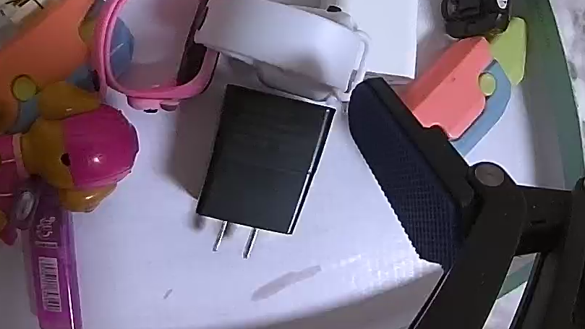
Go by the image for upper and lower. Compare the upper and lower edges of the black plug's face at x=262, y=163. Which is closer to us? the upper edge
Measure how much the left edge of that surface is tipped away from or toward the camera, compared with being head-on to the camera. 6 degrees toward the camera
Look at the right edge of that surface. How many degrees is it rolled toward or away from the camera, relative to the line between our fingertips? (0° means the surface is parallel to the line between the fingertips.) 8 degrees toward the camera
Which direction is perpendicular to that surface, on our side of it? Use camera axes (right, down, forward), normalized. [0.17, 0.15, -0.97]
